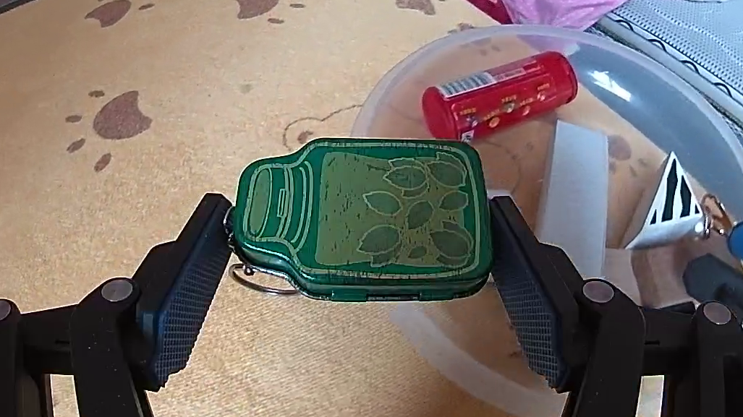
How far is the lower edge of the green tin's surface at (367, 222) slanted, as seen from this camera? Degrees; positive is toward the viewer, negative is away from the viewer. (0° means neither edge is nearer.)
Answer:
23
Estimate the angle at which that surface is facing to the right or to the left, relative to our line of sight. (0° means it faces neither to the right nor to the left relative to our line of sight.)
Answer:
2 degrees right.
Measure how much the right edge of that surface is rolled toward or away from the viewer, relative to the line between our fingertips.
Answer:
0 degrees.
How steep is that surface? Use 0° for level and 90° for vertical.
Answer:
8 degrees.
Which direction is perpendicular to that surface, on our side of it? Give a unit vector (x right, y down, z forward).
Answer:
x=0.04, y=-0.42, z=-0.91
